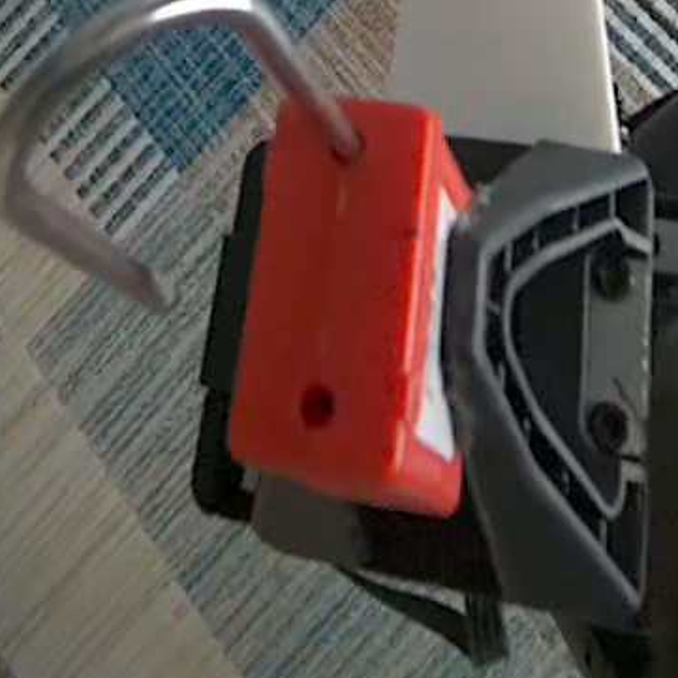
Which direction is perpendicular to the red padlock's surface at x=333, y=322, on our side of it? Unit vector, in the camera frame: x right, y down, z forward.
x=-0.16, y=-0.05, z=-0.99
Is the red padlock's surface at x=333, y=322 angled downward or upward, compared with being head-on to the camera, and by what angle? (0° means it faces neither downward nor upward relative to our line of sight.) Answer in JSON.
{"direction": "up", "degrees": 4}
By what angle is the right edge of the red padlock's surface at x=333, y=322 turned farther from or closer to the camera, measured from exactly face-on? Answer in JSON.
{"direction": "closer", "degrees": 9}
